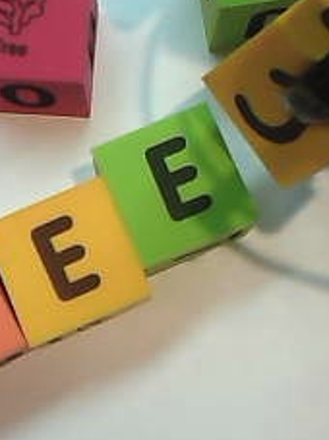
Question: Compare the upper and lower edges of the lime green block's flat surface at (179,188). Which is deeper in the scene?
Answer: Upper.

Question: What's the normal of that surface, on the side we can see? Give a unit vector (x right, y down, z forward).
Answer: (0.06, -0.14, -0.99)

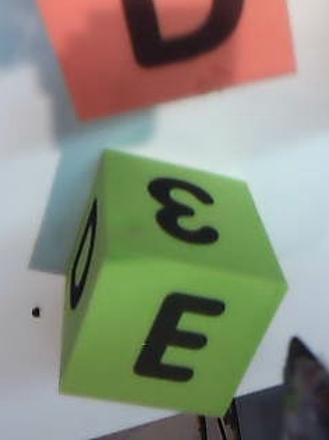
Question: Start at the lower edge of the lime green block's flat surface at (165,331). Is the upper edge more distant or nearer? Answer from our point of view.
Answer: Nearer.

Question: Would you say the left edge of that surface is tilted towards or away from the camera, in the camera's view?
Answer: Towards.

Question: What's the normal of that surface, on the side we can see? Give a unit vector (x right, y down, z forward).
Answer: (0.10, 0.59, -0.80)

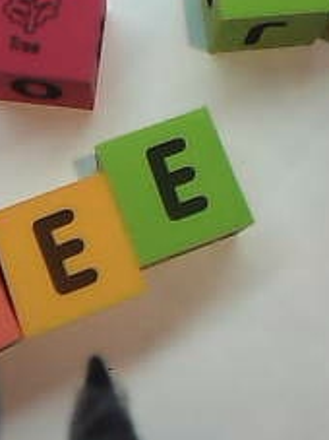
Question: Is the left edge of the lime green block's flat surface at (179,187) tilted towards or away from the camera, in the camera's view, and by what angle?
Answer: Towards by 5°.

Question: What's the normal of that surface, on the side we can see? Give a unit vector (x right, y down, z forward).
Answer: (0.07, -0.09, -0.99)

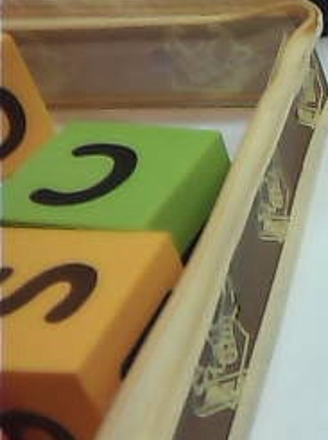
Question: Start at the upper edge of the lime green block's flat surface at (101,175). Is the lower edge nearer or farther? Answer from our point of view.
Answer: Nearer.

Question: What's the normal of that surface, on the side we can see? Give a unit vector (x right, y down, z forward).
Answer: (-0.27, -0.77, -0.58)

